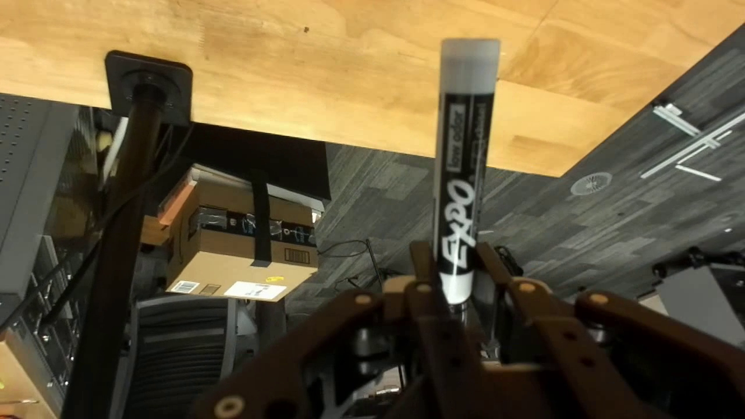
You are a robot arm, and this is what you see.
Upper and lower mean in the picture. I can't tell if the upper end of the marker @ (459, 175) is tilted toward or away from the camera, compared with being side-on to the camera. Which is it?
toward
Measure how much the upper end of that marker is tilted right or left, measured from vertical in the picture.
right by 4°
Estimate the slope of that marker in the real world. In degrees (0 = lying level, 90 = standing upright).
37°
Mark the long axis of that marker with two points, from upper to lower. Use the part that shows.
(467, 38) and (450, 304)
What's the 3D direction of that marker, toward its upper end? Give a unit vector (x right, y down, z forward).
x=-0.01, y=-0.93, z=-0.37
